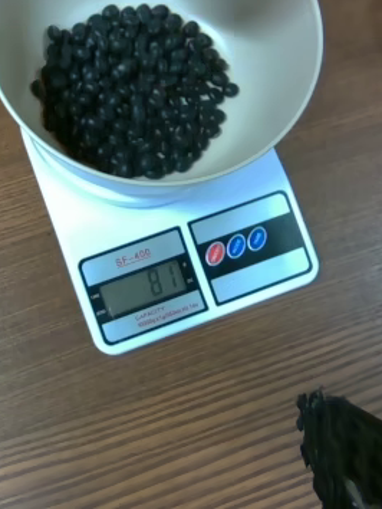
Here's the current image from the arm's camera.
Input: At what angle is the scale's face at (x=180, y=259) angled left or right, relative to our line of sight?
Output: right by 13°
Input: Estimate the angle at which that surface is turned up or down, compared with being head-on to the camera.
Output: up by 3°
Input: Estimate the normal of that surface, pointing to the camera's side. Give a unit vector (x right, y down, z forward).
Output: x=0.25, y=-0.06, z=-0.97
